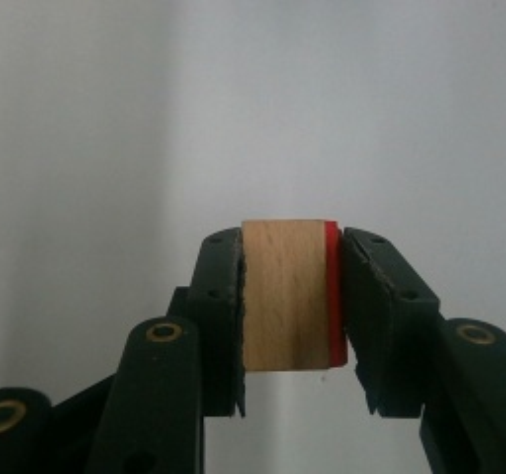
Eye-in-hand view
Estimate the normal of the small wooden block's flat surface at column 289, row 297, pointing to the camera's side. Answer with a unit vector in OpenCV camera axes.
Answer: (0.02, -0.16, -0.99)
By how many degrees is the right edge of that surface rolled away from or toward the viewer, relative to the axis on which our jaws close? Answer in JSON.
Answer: {"direction": "away", "degrees": 1}
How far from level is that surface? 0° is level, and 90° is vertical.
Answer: 4 degrees
